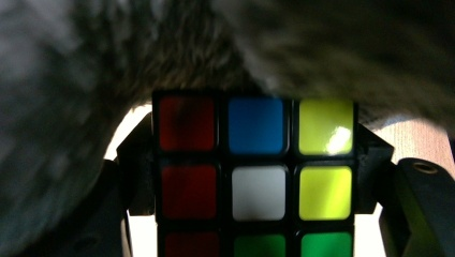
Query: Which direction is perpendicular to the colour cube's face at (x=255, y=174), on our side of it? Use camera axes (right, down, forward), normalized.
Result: [0.03, 0.09, -1.00]
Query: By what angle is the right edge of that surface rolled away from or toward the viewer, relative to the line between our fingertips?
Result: 2° away
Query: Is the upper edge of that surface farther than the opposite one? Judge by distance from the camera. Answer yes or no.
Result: no
